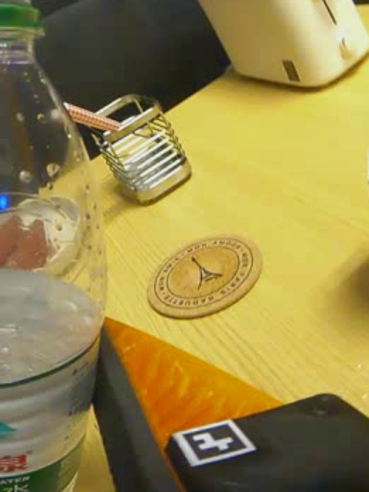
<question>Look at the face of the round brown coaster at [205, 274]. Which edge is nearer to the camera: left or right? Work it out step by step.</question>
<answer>Normal (right, down, forward): [-0.32, -0.71, -0.63]
Result: Right</answer>
